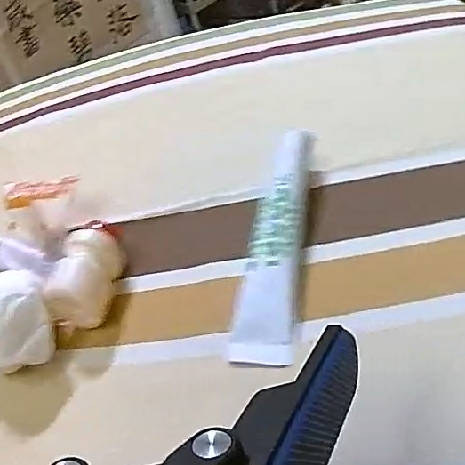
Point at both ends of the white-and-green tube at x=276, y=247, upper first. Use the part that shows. x=296, y=128 and x=263, y=368
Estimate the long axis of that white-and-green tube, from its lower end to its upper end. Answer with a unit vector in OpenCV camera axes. [0.18, -0.85, 0.50]
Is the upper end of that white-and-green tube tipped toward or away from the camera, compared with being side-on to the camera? Away
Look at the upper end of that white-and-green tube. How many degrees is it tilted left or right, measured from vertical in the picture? Right by 8°
